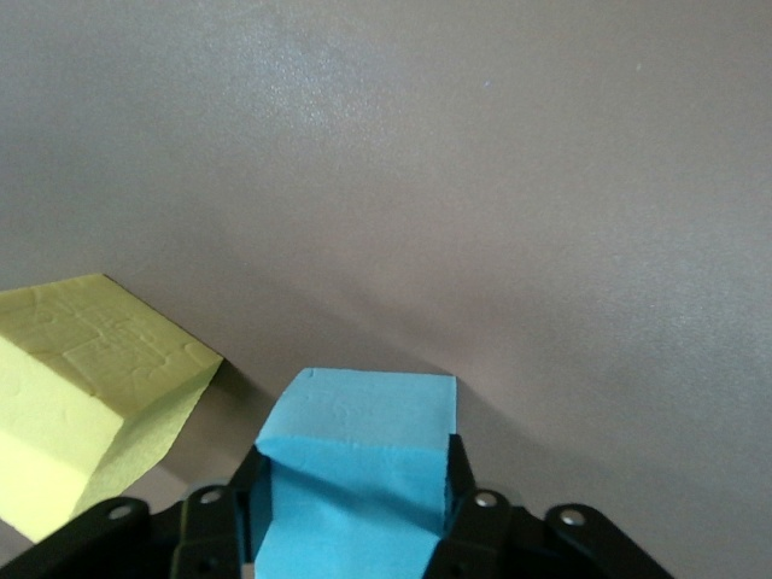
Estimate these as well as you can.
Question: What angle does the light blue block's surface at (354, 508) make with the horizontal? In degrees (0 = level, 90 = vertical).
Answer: 2°

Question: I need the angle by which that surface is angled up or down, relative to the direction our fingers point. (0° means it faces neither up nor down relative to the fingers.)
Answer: 5° down

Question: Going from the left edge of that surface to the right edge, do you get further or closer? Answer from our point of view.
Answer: closer

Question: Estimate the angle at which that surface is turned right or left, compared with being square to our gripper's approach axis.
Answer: 6° left

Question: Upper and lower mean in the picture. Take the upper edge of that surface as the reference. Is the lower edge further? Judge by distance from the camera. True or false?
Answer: true

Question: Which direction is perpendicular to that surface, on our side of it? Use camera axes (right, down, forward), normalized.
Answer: (-0.11, 0.17, -0.98)

